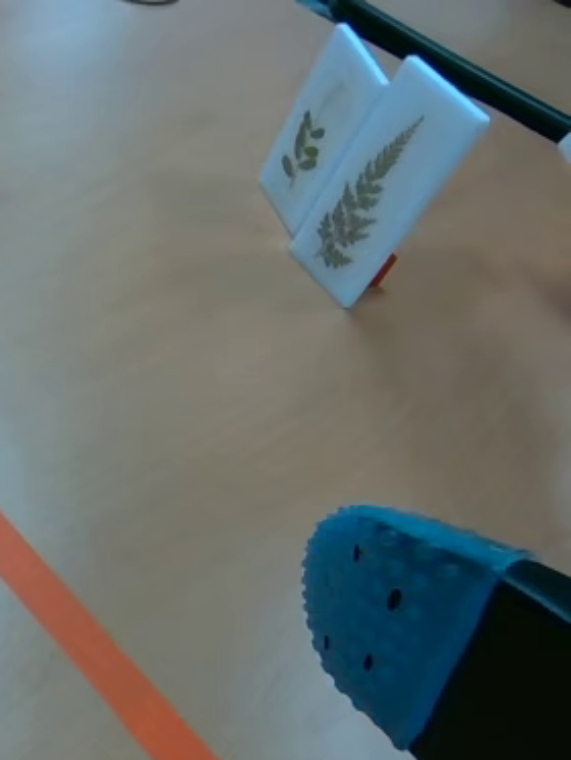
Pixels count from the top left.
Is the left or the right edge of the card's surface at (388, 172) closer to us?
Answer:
right
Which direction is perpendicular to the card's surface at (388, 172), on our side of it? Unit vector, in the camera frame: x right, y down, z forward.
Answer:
(-0.73, 0.06, -0.68)
